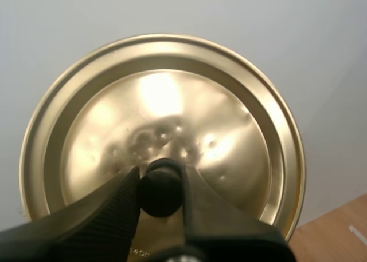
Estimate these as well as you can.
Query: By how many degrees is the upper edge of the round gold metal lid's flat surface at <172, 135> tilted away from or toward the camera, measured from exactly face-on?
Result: 3 deg toward the camera
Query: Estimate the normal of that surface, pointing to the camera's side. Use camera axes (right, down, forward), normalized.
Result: [0.02, 0.04, -1.00]
